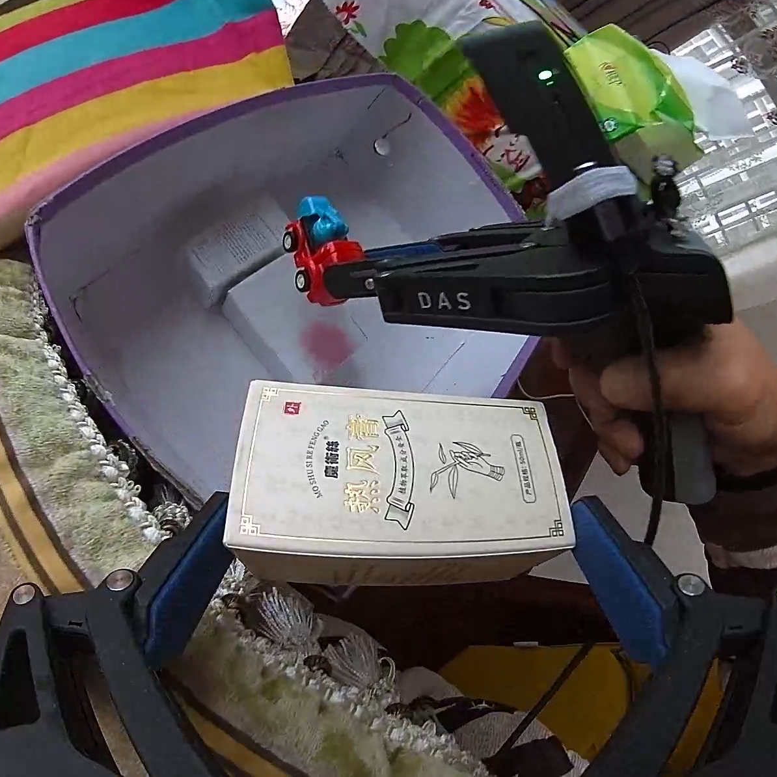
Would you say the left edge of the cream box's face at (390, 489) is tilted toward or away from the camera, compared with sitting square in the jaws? toward the camera
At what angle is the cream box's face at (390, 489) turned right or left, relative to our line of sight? right by 8 degrees
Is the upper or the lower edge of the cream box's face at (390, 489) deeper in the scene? the upper edge
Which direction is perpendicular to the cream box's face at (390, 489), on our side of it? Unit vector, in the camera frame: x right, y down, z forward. x=0.13, y=-0.56, z=-0.82
